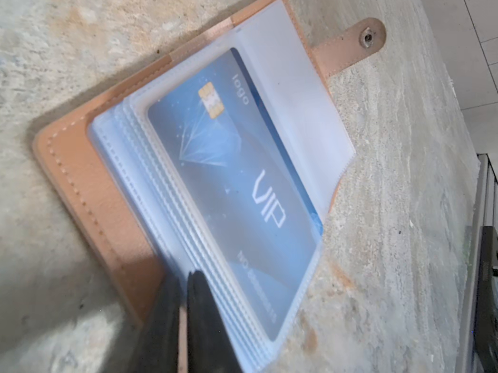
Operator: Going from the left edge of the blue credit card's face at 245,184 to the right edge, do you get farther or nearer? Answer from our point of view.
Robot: Farther
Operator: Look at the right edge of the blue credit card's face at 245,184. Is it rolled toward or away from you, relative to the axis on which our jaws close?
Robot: Away
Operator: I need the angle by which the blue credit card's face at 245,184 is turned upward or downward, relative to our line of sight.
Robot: Up by 6 deg
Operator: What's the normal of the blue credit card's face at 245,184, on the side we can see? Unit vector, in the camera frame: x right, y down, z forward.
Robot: x=0.75, y=-0.07, z=-0.65
